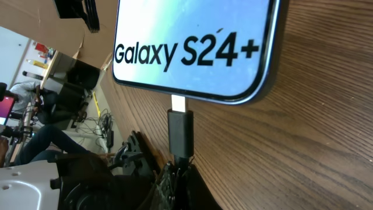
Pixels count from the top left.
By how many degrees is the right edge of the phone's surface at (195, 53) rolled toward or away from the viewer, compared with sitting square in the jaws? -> 40 degrees toward
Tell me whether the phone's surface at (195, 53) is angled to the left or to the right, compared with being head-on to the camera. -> Left
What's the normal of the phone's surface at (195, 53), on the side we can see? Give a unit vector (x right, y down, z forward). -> (-0.64, -0.01, -0.77)
